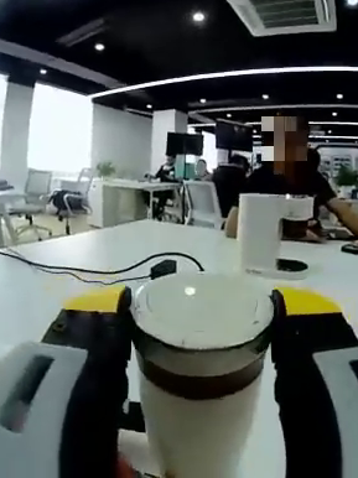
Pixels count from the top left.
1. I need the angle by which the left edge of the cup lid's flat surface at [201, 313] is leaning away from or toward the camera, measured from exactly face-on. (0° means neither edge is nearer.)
Toward the camera by 6°
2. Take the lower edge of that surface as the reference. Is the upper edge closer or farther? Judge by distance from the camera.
Farther
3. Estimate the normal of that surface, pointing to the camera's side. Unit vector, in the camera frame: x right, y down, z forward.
x=0.04, y=-0.86, z=-0.51
